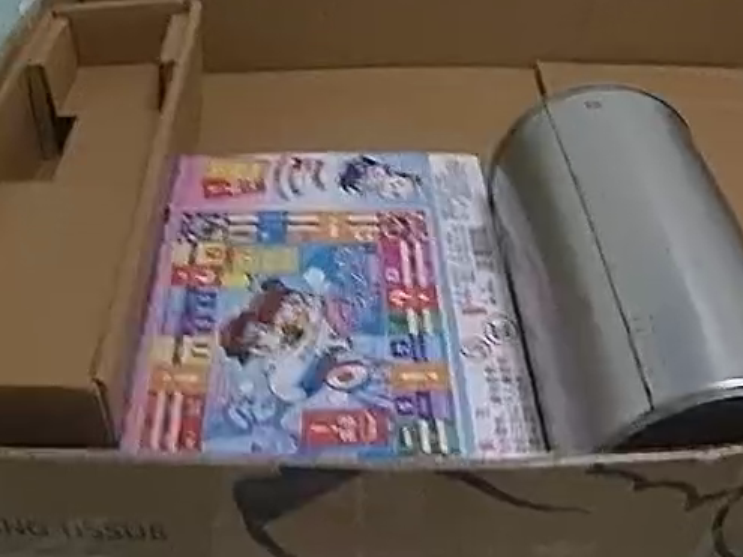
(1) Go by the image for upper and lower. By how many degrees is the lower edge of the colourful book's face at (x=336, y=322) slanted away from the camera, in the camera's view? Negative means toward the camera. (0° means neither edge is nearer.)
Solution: -47
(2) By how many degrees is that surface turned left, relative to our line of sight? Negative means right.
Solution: 0
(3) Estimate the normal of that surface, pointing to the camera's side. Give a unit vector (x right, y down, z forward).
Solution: [0.03, -0.77, -0.64]
